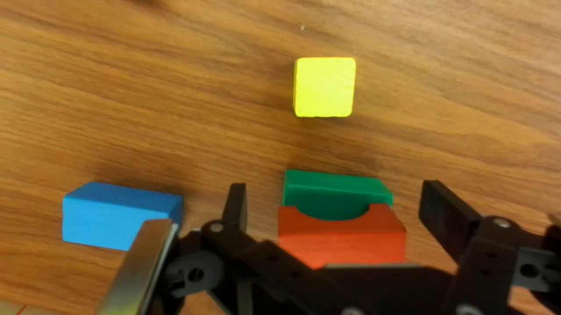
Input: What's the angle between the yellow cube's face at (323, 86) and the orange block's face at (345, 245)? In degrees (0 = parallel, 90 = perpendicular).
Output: 5°
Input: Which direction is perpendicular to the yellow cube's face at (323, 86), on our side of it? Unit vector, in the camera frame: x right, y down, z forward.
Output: (0.00, 0.28, -0.96)
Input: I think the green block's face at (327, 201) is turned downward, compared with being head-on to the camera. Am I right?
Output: yes
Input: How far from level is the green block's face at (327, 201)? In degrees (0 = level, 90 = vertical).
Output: 8°
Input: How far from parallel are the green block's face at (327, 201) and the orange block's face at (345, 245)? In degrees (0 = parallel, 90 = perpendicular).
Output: 6°
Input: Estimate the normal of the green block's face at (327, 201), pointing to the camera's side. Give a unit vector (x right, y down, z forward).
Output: (-0.02, 0.14, -0.99)
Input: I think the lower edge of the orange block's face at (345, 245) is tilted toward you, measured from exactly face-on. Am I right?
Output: no
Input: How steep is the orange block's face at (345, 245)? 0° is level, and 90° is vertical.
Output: 5°
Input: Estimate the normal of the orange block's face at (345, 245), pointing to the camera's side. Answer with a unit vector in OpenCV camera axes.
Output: (0.05, 0.21, -0.98)
